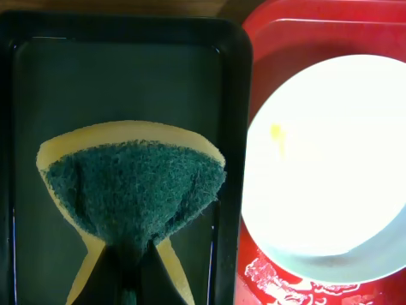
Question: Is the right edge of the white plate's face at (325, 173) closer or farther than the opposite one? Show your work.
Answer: Normal (right, down, forward): (0.26, 0.12, -0.96)
Result: farther

